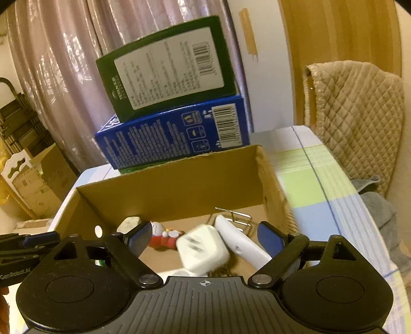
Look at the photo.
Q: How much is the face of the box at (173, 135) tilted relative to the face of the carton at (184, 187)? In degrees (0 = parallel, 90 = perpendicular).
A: 6 deg.
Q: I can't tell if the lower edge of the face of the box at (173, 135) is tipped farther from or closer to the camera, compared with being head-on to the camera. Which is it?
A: Farther.
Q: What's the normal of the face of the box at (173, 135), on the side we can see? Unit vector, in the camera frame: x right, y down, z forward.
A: (-0.07, 0.62, -0.78)
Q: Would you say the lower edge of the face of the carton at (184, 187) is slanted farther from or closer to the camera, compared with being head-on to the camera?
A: Farther.
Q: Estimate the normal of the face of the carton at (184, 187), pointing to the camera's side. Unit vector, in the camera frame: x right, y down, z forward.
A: (0.03, 0.61, -0.79)
